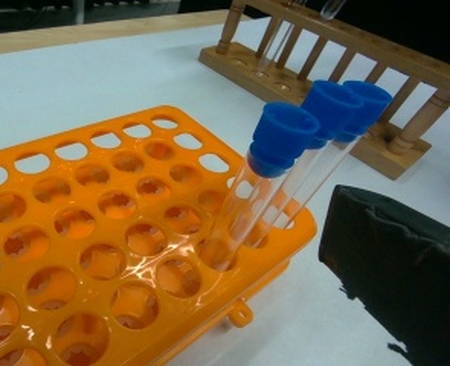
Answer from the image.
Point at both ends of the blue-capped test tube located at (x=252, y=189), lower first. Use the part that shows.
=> (x=210, y=266) and (x=296, y=107)
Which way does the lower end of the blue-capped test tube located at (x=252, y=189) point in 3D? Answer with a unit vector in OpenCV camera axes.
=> [-0.29, 0.67, 0.68]
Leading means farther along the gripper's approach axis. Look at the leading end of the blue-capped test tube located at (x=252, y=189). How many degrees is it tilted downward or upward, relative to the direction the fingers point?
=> downward by 60°
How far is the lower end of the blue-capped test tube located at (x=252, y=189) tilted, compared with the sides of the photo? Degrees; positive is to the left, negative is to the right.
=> 29
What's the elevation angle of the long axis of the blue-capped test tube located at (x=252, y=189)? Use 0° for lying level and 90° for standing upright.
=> 86°
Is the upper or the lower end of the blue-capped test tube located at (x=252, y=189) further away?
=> the lower end
